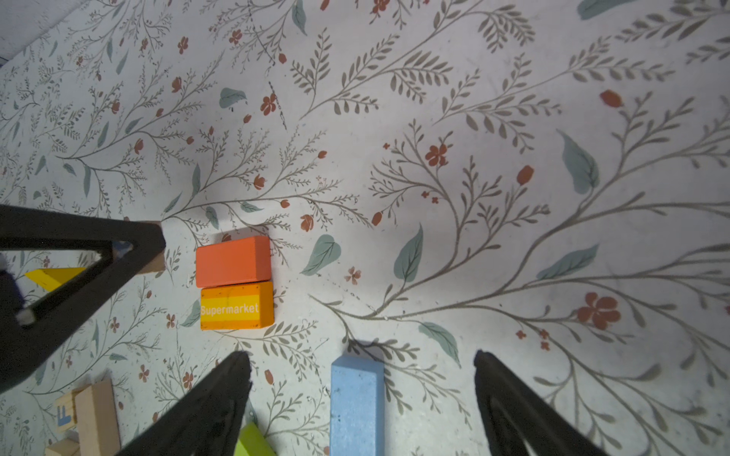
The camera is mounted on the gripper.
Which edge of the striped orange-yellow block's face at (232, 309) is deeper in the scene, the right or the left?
Left.
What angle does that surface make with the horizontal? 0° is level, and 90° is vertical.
1 degree.
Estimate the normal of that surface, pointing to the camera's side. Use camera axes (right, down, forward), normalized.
[-0.34, -0.11, -0.93]
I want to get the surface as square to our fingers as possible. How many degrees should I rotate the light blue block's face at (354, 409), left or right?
Turn it 26 degrees right.
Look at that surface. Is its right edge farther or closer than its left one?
Closer.
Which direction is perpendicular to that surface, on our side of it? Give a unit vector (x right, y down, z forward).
[-0.36, -0.07, -0.93]
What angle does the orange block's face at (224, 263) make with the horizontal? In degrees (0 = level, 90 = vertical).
0 degrees.
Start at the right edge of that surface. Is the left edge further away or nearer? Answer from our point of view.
Further away.
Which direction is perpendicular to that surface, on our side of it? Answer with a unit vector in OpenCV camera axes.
[-0.35, -0.09, -0.93]
